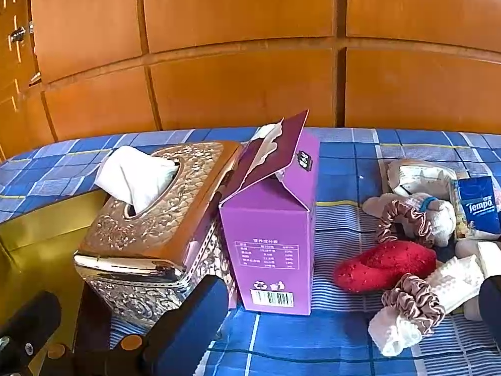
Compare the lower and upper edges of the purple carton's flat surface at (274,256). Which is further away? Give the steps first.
Normal (right, down, forward): (-0.22, 0.54, -0.81)
Result: The lower edge
